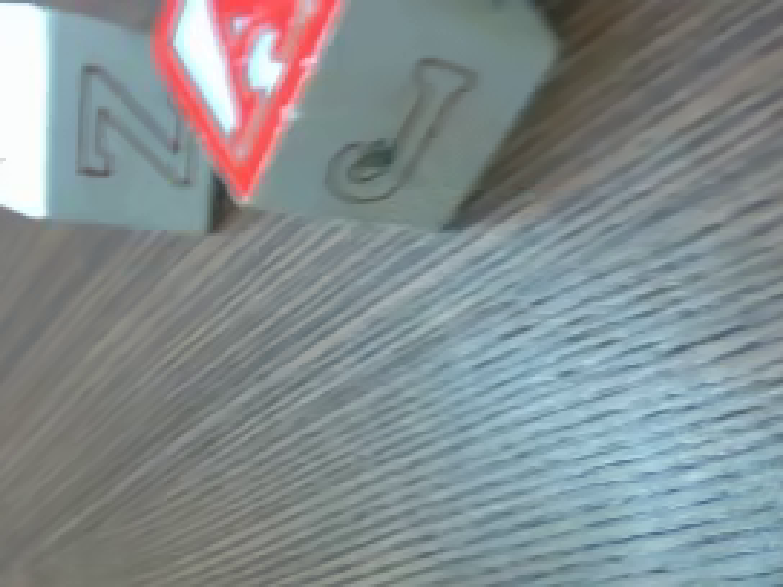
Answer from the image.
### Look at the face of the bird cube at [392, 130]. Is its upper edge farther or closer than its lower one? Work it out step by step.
Normal (right, down, forward): (0.42, 0.71, -0.57)
Result: closer

